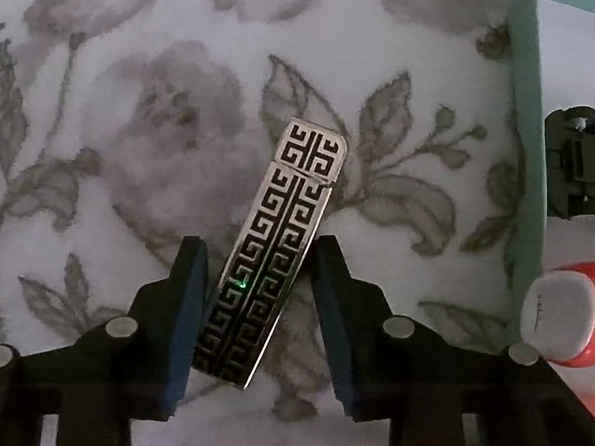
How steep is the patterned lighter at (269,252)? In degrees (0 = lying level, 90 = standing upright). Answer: 0 deg
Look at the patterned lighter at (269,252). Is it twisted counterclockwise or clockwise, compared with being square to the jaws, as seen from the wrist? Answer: clockwise
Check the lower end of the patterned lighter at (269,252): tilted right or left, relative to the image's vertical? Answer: left
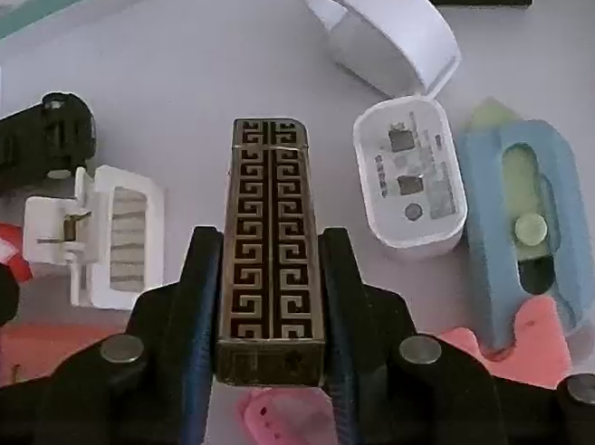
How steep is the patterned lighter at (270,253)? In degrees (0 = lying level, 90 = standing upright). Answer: 37 deg
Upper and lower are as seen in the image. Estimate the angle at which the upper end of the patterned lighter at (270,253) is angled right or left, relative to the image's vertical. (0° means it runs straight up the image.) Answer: left by 2 deg
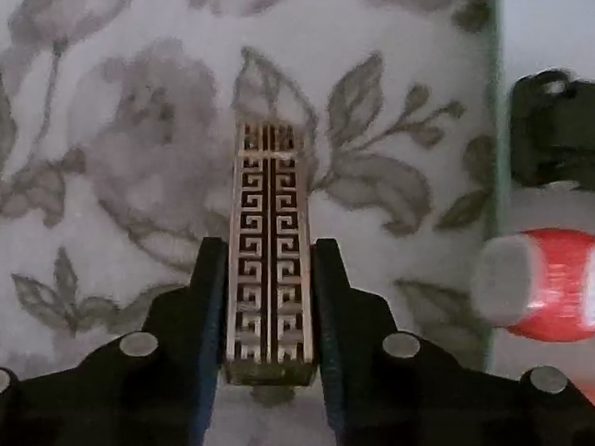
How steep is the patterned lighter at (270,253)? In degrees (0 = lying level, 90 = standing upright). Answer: 32 deg
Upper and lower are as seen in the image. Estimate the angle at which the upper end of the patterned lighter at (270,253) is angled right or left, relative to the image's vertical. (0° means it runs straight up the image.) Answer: 0 deg
